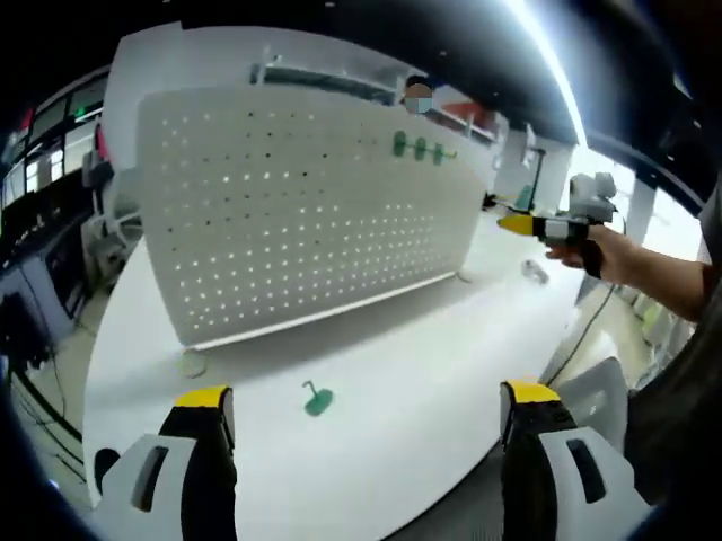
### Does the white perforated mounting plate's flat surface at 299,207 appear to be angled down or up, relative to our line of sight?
Down.

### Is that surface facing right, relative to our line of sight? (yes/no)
Yes.

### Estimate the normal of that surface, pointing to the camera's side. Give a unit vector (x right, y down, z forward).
(0.56, 0.48, -0.68)

